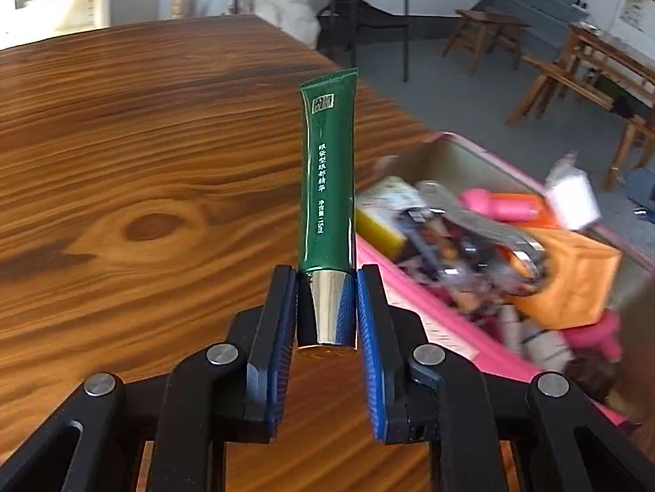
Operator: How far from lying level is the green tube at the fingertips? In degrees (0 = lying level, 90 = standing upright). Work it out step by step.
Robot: Ends: upper <330, 68>; lower <326, 346>
Axis, lower to upper (right, down, forward): x=0.01, y=-0.89, z=0.46
Up: x=0.20, y=-0.66, z=-0.72
Result: 15°
